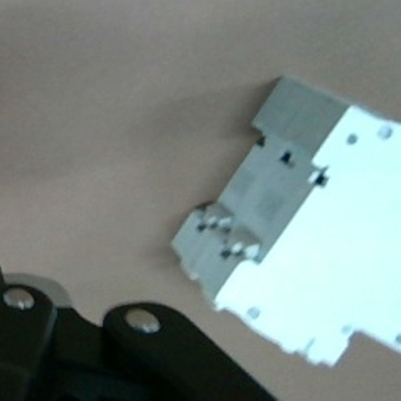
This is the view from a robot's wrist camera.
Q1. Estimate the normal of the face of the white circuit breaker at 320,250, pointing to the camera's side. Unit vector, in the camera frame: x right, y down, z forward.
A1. [0.38, 0.41, -0.83]

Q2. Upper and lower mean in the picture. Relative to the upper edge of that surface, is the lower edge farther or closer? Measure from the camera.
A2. farther

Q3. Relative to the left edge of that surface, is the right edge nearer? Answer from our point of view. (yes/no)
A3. no

